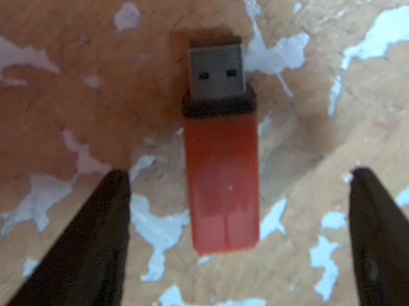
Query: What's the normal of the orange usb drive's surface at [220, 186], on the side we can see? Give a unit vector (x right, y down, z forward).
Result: (0.06, 0.62, -0.78)
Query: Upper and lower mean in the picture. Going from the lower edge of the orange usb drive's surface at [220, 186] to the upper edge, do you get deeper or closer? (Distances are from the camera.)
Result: closer
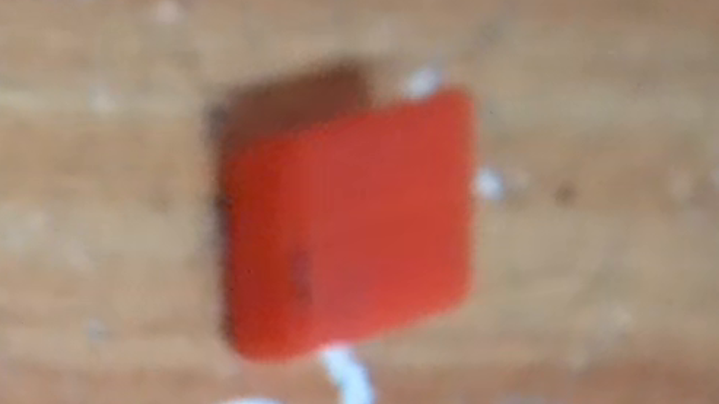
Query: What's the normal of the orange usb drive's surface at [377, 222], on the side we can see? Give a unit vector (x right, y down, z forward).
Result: (0.63, -0.11, -0.77)
